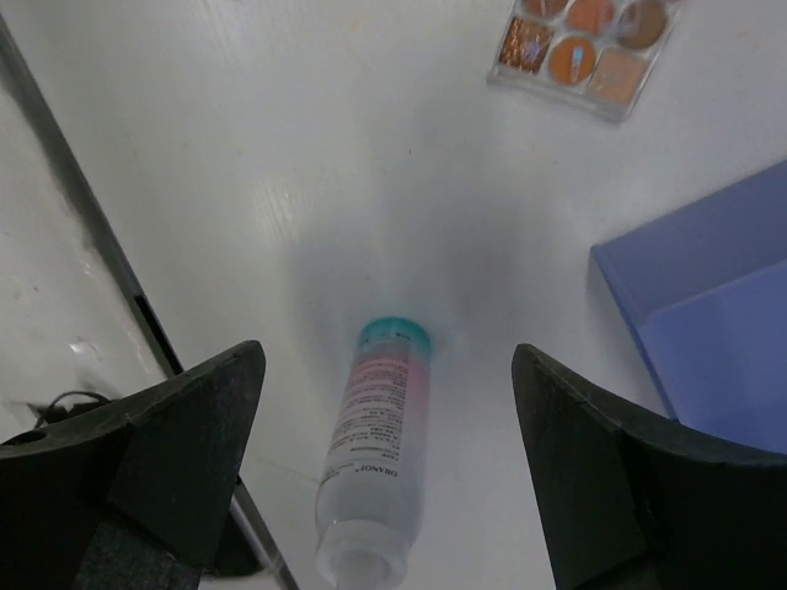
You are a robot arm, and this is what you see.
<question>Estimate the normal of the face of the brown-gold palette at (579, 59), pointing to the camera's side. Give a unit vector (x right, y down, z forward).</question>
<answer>[-0.12, 0.51, -0.85]</answer>
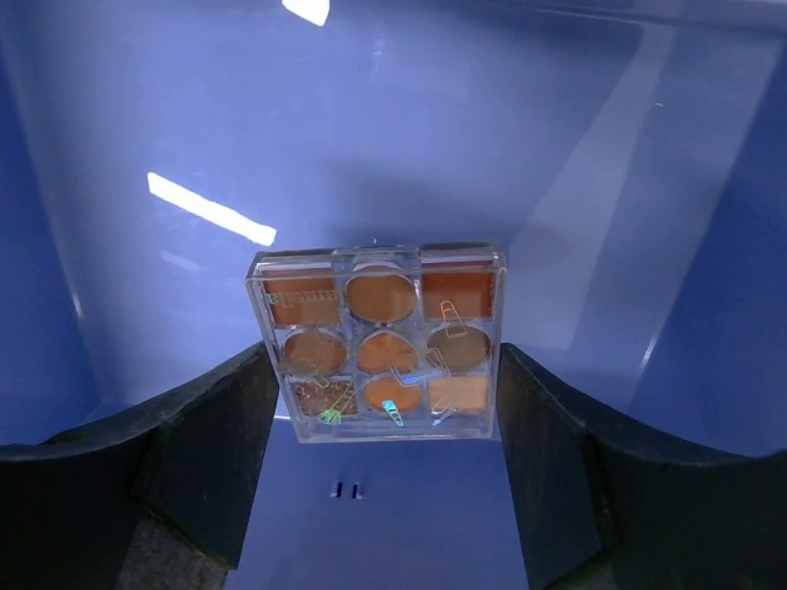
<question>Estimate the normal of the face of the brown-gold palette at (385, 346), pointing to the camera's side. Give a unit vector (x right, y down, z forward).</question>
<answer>[-0.03, 0.57, -0.82]</answer>
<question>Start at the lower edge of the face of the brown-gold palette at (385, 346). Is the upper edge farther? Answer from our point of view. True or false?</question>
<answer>false</answer>
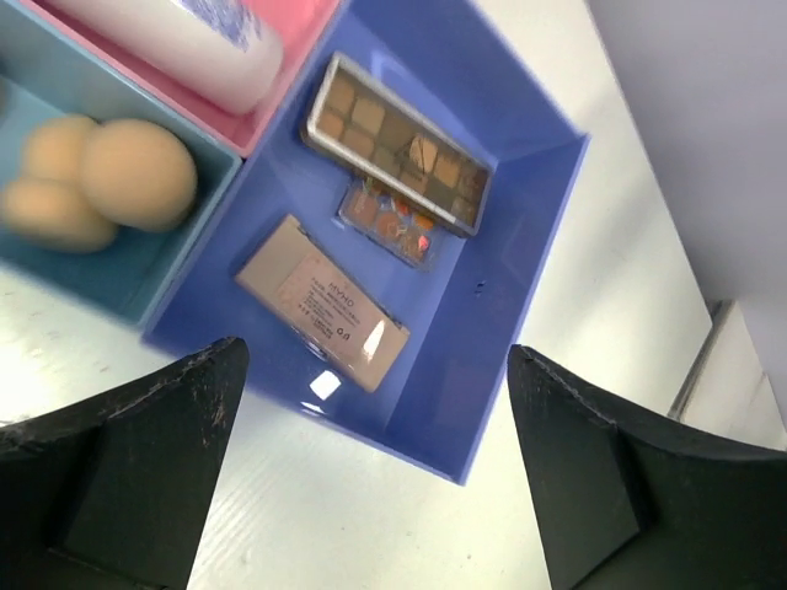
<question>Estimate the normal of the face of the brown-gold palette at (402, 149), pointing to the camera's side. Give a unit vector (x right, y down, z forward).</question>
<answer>[0.58, -0.02, -0.81]</answer>
